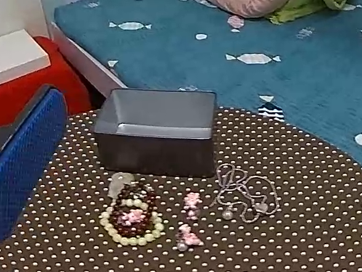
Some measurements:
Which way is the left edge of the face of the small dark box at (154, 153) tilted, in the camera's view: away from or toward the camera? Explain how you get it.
Normal (right, down, forward): [-0.14, 0.68, -0.72]
Result: away from the camera
